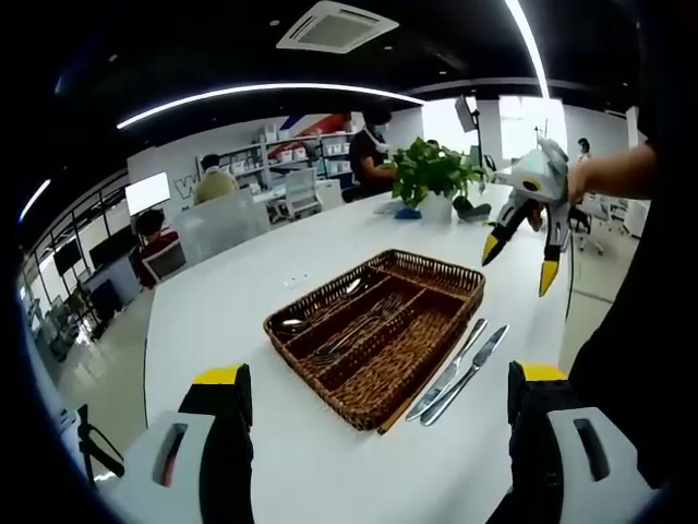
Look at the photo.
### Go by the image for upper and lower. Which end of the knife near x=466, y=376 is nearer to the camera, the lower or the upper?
lower

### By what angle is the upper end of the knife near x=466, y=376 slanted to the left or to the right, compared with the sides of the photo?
39 degrees right

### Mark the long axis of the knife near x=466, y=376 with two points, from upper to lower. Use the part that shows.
x=505, y=324 and x=422, y=424

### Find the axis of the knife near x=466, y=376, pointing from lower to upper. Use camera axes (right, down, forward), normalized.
[0.80, -0.36, 0.48]

